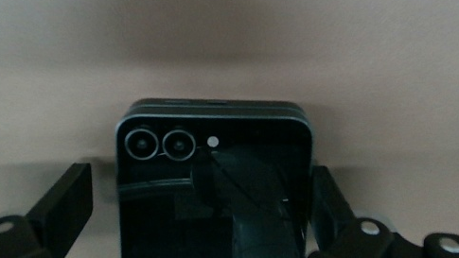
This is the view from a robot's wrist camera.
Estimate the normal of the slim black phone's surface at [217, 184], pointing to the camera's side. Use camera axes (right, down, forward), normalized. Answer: [0.01, 0.38, -0.92]
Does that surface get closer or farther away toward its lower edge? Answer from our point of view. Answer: Farther away
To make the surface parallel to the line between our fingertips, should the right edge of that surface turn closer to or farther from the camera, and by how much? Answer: 0°
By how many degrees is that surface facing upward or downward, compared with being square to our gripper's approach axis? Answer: Down by 3°
